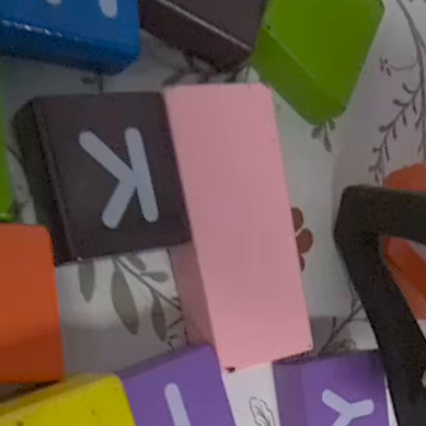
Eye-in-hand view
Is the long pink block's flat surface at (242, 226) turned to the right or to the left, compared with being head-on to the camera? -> right
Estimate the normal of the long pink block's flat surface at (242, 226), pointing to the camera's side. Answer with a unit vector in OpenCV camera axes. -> [0.45, -0.16, -0.88]
